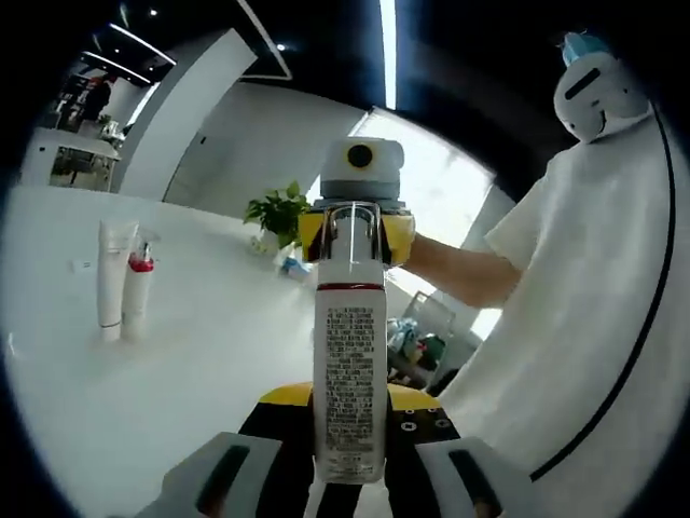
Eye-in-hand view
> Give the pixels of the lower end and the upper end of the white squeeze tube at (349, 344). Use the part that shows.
(349, 483) and (351, 202)
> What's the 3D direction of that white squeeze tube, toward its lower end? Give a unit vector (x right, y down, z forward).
[-0.02, 0.95, -0.31]
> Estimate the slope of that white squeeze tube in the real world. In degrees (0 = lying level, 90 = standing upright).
52°
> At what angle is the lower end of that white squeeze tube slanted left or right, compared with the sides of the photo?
0°
